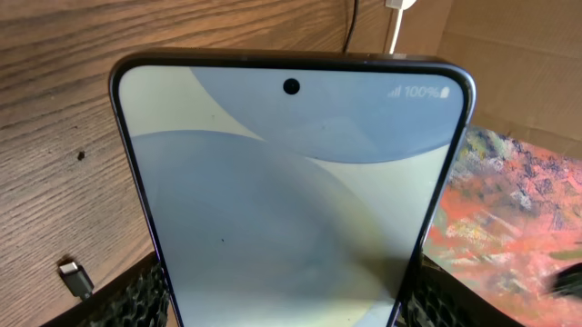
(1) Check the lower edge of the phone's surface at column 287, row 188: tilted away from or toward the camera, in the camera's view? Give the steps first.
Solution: Normal (right, down, forward): x=-0.02, y=0.50, z=-0.86
Result: Away
